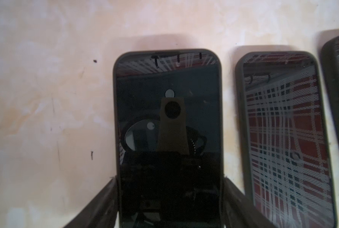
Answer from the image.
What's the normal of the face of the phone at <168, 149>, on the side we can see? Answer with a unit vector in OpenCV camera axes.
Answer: [0.01, 0.03, -1.00]
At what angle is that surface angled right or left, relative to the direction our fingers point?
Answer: 0 degrees
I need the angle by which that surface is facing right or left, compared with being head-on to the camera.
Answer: 0 degrees
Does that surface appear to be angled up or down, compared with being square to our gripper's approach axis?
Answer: up
